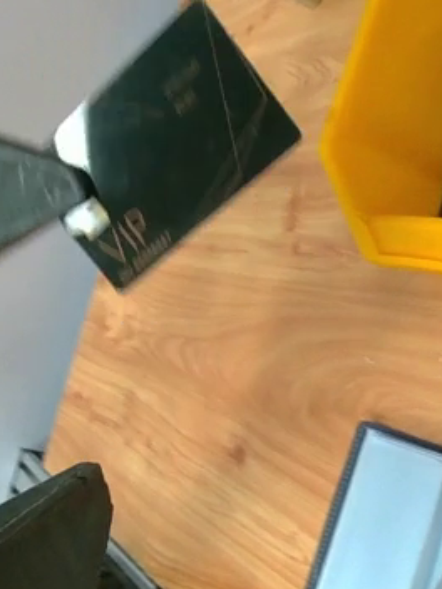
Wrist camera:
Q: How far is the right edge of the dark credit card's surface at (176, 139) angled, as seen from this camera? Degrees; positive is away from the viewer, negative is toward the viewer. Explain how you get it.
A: Normal (right, down, forward): [-0.24, 0.27, -0.93]
Result: -17
